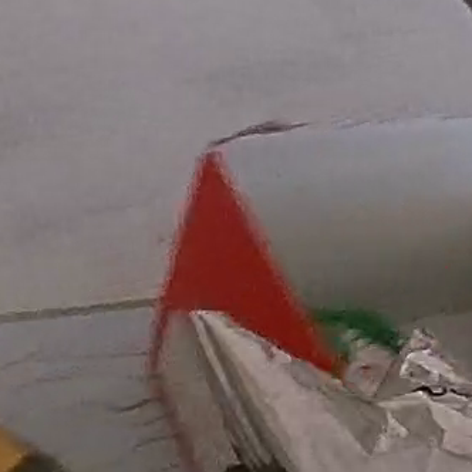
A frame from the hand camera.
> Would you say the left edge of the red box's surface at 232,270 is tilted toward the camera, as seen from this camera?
Nope.
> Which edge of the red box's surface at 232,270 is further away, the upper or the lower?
The lower edge.
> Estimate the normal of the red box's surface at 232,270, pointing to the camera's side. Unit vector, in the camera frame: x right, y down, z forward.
x=-0.89, y=0.10, z=-0.45
